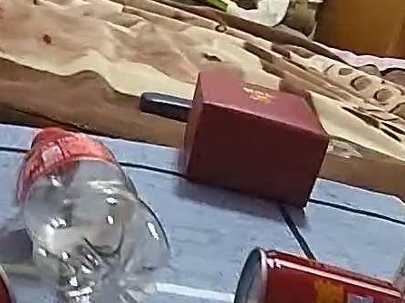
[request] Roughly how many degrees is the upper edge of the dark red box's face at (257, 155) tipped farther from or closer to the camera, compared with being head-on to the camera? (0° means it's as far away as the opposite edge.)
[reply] 19 degrees closer
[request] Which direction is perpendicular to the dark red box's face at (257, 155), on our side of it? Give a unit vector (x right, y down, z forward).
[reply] x=0.04, y=0.32, z=-0.95
